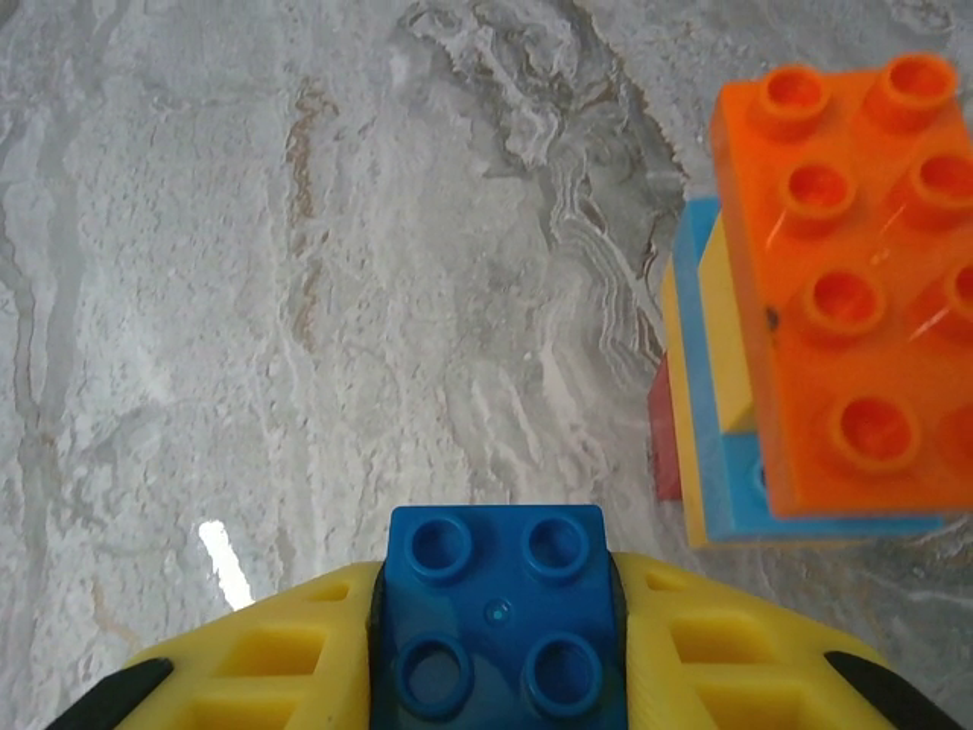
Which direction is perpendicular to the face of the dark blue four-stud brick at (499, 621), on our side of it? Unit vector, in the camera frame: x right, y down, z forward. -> (-0.03, -0.59, -0.81)
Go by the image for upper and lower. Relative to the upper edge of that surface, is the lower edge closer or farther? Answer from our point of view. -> closer
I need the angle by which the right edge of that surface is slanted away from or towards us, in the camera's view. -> towards us by 1°
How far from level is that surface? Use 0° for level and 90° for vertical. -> 16°
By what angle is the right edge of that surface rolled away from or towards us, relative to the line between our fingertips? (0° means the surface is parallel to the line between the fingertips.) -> towards us by 1°
